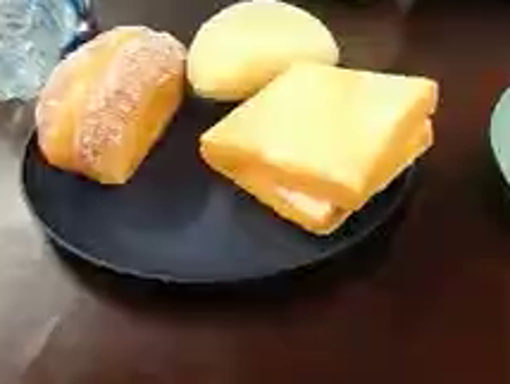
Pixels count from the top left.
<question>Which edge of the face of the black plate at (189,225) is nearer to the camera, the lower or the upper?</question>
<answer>the lower edge</answer>
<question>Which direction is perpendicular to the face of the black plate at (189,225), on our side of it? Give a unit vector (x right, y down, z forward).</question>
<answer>x=-0.06, y=-0.77, z=-0.64</answer>
